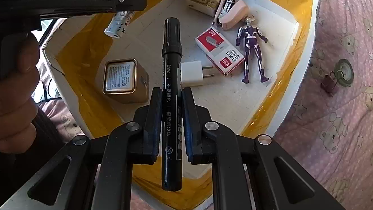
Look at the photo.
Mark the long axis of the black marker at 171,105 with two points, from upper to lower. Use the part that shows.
171,17 and 172,191
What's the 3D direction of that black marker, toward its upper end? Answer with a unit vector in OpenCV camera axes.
x=-0.04, y=-0.97, z=0.22
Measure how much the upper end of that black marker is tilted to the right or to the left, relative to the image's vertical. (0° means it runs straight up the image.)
0 degrees
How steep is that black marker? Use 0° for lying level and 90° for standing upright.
3 degrees
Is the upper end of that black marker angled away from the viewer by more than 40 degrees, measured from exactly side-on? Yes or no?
No
